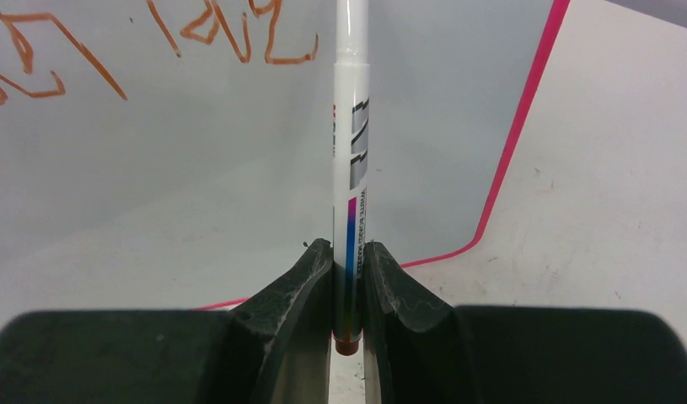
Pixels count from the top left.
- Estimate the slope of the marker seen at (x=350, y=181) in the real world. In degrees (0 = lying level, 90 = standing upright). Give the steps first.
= Ends: lower (x=347, y=355); upper (x=354, y=0)
Axis, upper to lower (right, down, forward): x=-0.02, y=0.98, z=0.20
Up: x=-0.04, y=-0.08, z=-1.00
Result: 16°.
